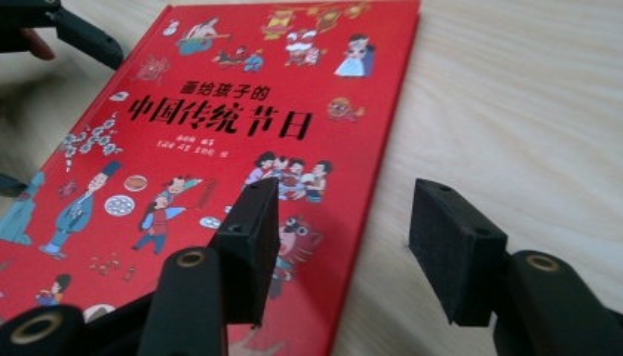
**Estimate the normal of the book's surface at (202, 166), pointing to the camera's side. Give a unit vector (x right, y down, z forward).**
[-0.22, -0.47, -0.86]

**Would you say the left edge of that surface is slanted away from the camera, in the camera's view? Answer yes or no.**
Yes.

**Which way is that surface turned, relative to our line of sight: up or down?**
Up.

